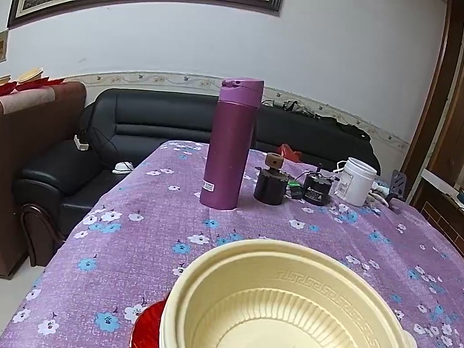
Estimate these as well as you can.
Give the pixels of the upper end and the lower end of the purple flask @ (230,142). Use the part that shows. (244,77) and (216,209)
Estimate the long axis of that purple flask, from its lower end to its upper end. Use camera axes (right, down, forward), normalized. x=0.20, y=-0.95, z=-0.22
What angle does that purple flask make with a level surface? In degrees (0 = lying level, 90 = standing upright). 85°
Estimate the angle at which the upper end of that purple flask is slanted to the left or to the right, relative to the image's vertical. 12° to the right
